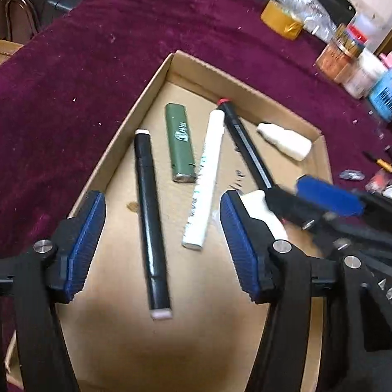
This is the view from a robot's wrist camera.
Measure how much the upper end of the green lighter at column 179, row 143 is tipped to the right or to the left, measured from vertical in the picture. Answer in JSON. {"direction": "left", "degrees": 8}
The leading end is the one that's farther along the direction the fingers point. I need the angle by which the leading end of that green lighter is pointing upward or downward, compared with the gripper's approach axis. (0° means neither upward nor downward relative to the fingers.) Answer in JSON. {"direction": "up", "degrees": 39}
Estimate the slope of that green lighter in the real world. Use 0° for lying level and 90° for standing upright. 0°.
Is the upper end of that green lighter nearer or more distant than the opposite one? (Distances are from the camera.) More distant.
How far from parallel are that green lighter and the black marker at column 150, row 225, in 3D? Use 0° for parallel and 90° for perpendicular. 3°.
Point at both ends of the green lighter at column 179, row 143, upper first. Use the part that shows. column 174, row 102 and column 185, row 184
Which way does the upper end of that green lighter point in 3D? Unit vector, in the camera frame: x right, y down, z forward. x=-0.13, y=-0.93, z=0.35
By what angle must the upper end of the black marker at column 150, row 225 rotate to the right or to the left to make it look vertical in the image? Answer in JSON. {"turn": "right", "degrees": 6}
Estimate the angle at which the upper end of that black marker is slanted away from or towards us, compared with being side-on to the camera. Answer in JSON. {"direction": "away", "degrees": 18}
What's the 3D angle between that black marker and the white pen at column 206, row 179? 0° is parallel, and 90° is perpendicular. 22°.
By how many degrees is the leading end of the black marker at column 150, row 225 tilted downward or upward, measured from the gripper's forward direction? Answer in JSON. {"direction": "up", "degrees": 38}
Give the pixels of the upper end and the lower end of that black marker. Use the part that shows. column 140, row 129 and column 162, row 319
